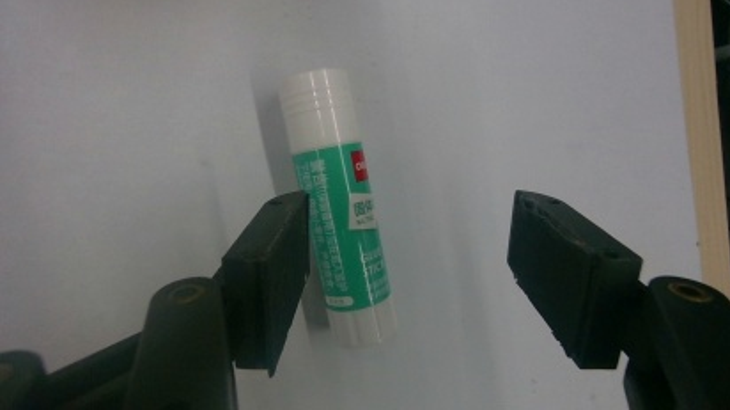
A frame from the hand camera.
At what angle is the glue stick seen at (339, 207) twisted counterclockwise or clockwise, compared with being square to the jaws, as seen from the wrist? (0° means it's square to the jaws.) CCW by 11 degrees
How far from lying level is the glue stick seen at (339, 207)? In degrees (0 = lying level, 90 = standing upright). 5 degrees
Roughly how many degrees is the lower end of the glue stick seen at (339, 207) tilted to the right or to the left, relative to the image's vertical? right by 11 degrees
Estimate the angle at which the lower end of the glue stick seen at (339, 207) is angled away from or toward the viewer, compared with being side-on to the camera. away by 6 degrees
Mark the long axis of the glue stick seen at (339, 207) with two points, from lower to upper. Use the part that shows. (366, 344) and (313, 70)
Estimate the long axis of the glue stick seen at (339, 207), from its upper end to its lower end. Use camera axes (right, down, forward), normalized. x=0.18, y=0.98, z=0.10
